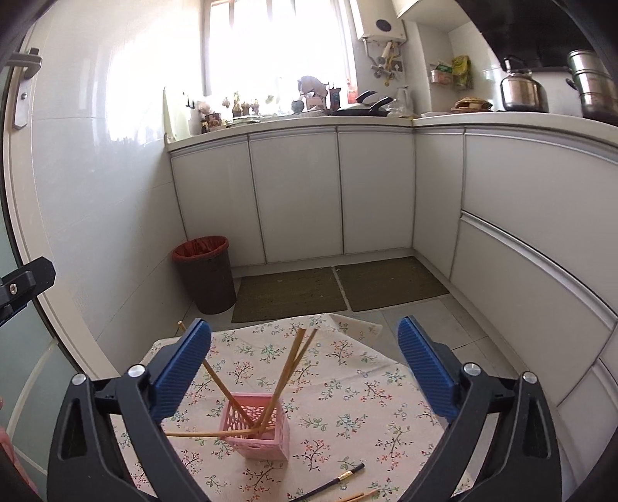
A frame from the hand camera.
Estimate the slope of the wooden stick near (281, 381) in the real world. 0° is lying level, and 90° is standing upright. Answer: 53°.
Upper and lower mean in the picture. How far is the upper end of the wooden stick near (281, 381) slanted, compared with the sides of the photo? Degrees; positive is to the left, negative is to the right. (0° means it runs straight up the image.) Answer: -23
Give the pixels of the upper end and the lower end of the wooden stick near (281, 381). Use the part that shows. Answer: (303, 328) and (259, 432)
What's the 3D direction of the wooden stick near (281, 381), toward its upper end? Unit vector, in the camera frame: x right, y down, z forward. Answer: [0.35, -0.94, 0.02]
